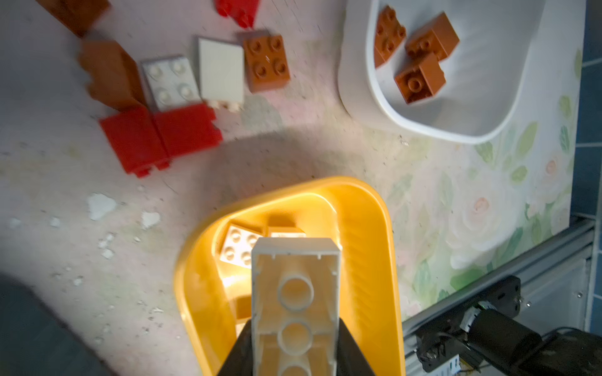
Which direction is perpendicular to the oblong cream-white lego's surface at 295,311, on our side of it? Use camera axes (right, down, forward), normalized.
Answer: (0.09, 0.00, -1.00)
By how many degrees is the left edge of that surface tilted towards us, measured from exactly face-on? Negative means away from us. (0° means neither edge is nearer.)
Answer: 4
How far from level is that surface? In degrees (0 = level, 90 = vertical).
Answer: 15°
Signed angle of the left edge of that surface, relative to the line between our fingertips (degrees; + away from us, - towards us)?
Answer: -2
